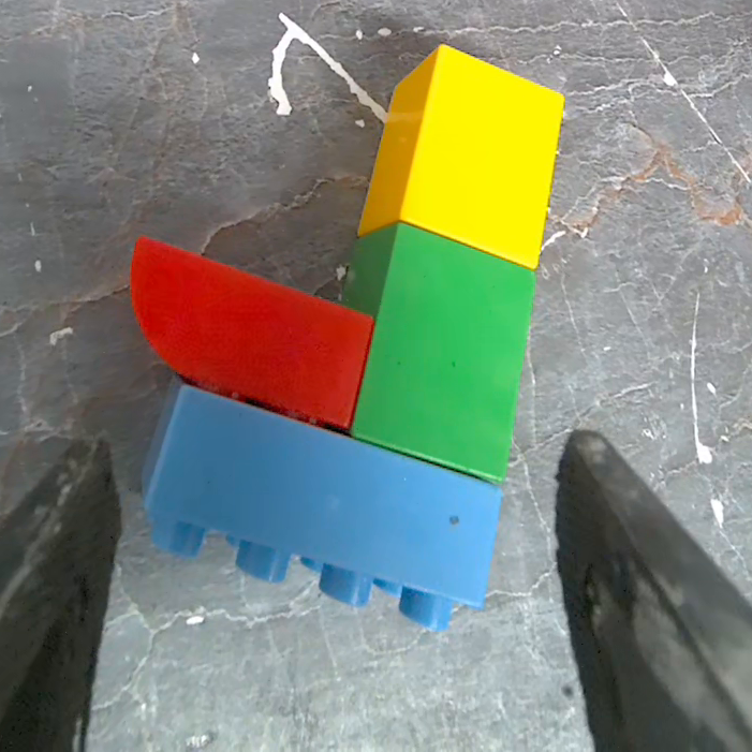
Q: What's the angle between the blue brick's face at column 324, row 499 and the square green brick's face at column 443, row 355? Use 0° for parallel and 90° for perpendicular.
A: 2°
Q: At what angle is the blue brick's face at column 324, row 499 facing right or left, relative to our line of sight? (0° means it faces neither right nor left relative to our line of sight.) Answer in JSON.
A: {"direction": "right", "degrees": 14}
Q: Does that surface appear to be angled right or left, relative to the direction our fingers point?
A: right
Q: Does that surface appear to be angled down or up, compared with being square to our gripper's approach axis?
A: up
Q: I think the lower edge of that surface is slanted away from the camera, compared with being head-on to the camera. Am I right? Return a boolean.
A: true
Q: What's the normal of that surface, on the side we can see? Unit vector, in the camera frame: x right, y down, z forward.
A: [0.30, 0.09, -0.95]
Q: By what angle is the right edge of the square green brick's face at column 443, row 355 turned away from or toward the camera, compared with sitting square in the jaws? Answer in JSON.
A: {"direction": "away", "degrees": 15}
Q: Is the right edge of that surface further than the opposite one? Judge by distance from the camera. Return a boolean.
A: true
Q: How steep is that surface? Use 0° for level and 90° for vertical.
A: 1°
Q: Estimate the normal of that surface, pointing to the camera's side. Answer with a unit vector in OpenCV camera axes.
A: [0.30, 0.05, -0.95]
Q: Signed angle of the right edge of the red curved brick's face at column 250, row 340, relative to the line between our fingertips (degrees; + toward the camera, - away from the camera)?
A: -15
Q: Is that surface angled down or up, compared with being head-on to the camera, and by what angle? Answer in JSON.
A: {"direction": "down", "degrees": 2}
